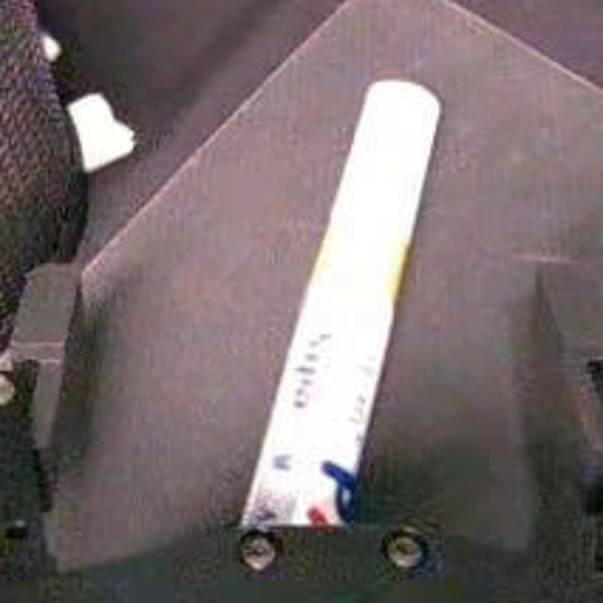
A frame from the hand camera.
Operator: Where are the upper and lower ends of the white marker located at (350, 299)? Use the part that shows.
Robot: (405, 81) and (288, 540)
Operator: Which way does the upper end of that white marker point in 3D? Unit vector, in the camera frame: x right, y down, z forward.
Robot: [0.26, -0.87, 0.42]
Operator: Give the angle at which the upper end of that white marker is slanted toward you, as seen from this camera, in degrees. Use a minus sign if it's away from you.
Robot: -26
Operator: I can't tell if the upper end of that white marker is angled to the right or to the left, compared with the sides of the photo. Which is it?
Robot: right
